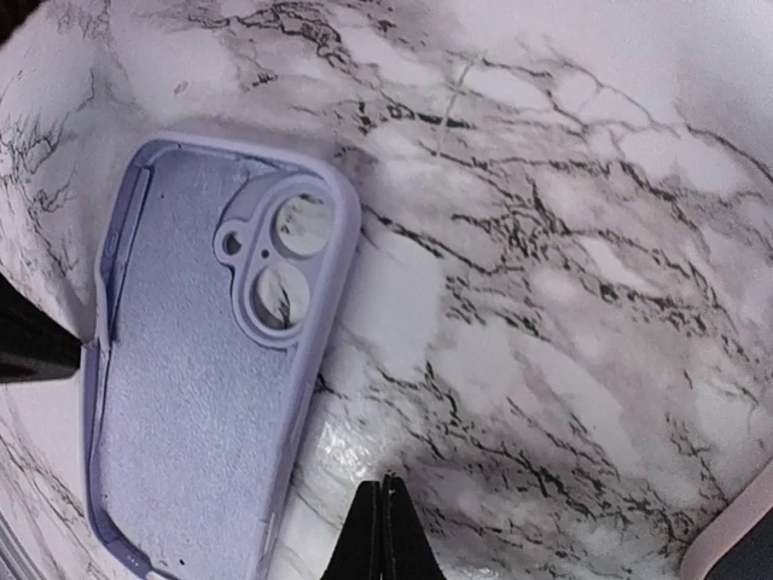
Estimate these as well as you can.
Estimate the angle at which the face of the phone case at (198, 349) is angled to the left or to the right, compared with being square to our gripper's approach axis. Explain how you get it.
Normal (right, down, forward): (-0.21, 0.03, -0.98)
Fingers: (-0.03, -0.44, 0.90)
Result: Left by 15 degrees.
